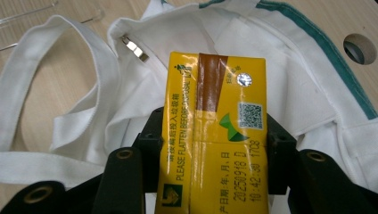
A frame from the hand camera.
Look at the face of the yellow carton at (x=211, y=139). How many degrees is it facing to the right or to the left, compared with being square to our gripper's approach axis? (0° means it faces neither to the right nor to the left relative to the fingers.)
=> 1 degree left
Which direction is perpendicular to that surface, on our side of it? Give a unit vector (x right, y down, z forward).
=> (-0.01, -0.25, -0.97)
